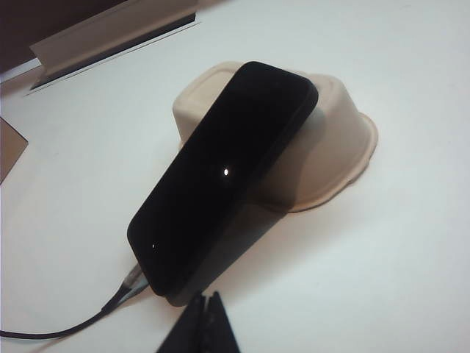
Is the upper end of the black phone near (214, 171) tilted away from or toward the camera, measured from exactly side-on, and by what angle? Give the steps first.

Ends: upper (287, 64); lower (138, 281)
Axis, lower to upper (right, down, forward): (0.57, -0.82, -0.02)
Result: 3 degrees toward.

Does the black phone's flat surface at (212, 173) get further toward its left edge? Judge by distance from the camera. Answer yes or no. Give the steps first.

Normal (right, down, forward): (-0.55, -0.37, -0.75)
Result: Yes.

